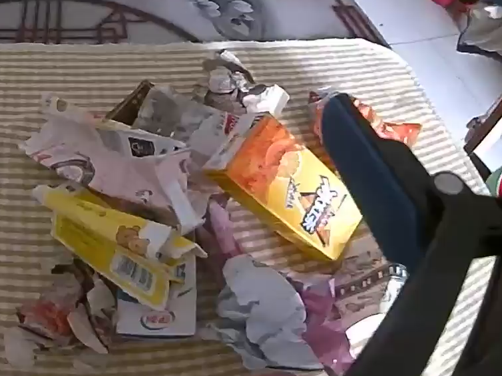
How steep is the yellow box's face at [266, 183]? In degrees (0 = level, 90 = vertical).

35 degrees

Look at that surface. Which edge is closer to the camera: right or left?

left

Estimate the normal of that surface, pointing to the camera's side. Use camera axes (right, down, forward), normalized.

(0.52, 0.10, -0.85)

